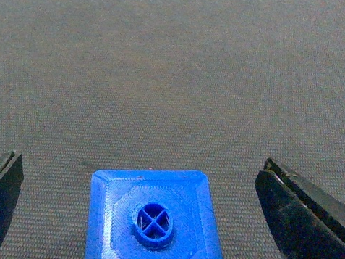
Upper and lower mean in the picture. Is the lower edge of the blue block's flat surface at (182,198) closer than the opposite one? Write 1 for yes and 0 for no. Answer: 1
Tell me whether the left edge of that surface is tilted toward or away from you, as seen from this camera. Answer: toward me
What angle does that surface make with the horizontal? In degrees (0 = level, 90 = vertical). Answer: 3°
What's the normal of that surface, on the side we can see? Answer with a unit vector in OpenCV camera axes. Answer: x=0.16, y=-0.62, z=-0.77
